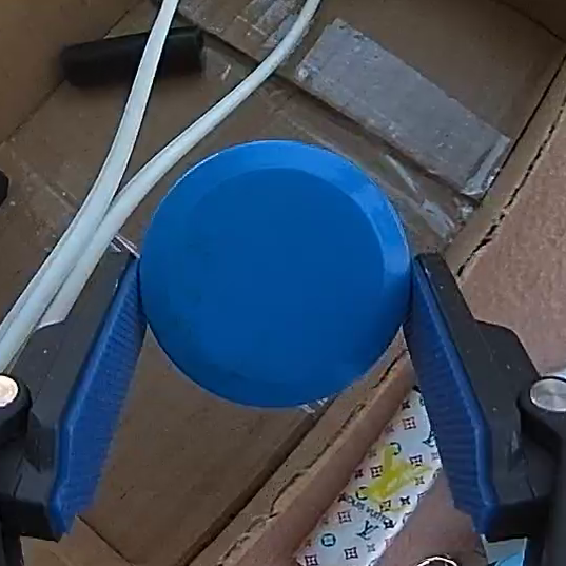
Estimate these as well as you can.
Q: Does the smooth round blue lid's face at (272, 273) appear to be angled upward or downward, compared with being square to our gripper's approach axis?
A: upward
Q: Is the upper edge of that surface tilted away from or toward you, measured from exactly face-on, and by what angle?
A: 6 deg toward me
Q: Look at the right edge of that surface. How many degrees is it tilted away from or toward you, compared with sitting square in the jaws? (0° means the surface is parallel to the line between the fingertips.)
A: 2 deg toward me
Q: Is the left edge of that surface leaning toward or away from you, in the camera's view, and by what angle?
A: 1 deg away from me
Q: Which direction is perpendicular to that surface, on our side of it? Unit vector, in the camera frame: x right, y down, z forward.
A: [-0.01, 0.12, -0.99]
